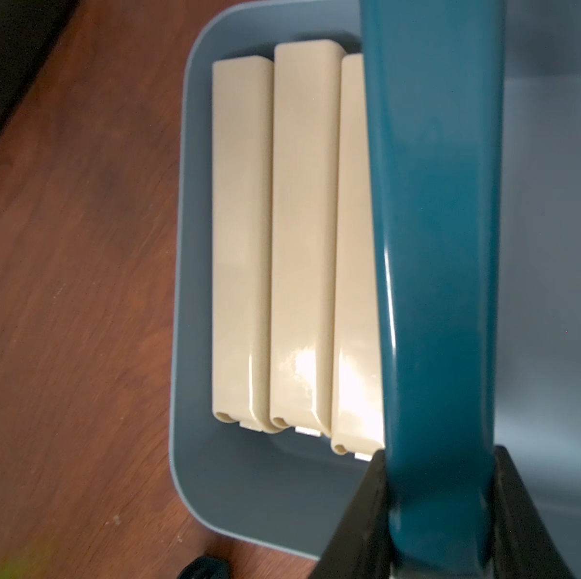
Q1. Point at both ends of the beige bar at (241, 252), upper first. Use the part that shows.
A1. (241, 50) and (241, 438)

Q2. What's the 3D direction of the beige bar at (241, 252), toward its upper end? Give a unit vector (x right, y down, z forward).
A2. (0.01, -1.00, -0.08)

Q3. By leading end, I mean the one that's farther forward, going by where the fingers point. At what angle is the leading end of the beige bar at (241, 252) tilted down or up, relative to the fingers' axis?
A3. 67 degrees up

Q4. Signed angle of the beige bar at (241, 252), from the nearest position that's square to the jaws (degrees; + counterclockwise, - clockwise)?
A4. -2

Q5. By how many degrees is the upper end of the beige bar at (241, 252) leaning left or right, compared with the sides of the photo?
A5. 0 degrees

